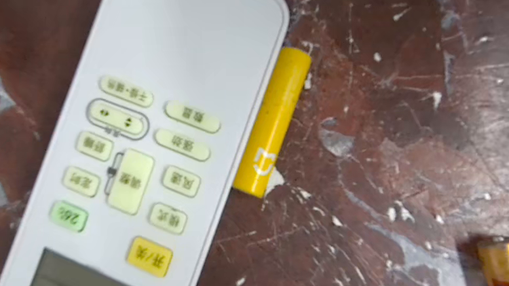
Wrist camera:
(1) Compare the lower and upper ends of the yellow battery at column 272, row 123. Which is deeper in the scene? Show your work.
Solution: Ends: upper column 298, row 49; lower column 247, row 193
Axis, lower to upper (right, down, forward): x=0.35, y=-0.92, z=0.17
Result: The upper end
